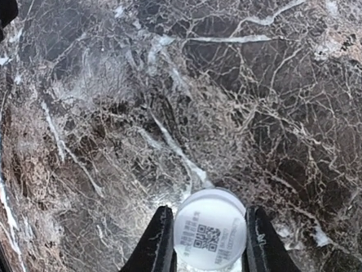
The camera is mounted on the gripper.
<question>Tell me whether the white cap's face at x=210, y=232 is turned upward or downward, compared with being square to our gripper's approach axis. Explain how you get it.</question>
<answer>Normal (right, down, forward): [-0.23, -0.11, -0.97]
Fingers: [0.09, -0.61, 0.79]
Result: Upward</answer>
